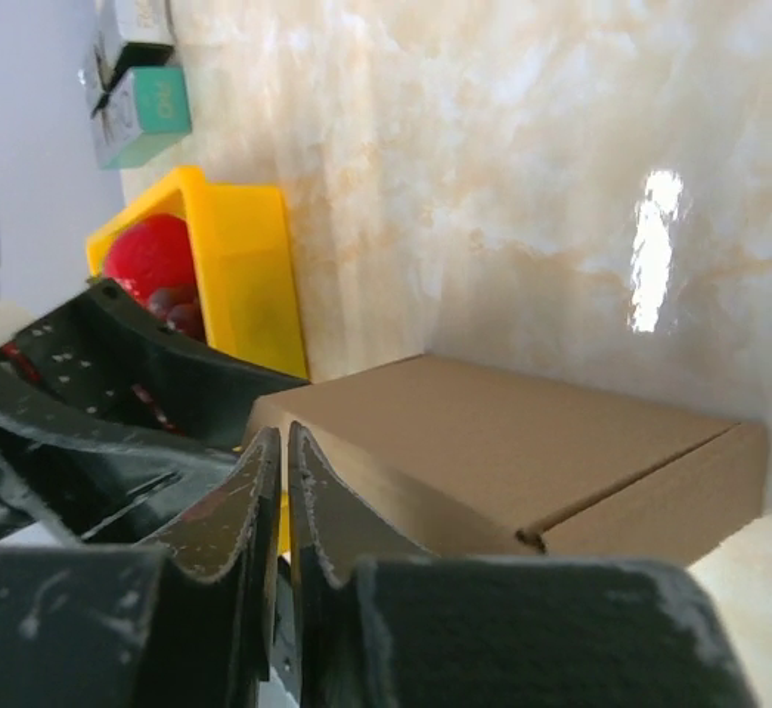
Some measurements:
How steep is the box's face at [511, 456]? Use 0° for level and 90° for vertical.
90 degrees

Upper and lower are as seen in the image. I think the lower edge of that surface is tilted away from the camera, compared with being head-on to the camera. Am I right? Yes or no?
no

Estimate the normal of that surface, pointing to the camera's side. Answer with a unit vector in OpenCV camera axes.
x=-0.06, y=-0.97, z=-0.24

